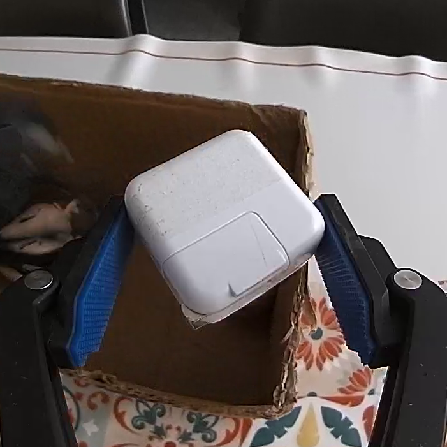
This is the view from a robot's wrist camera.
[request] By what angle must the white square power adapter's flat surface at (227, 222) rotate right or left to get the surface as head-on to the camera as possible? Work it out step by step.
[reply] Normal (right, down, forward): [0.04, -0.36, -0.93]
Result: turn it 3° left
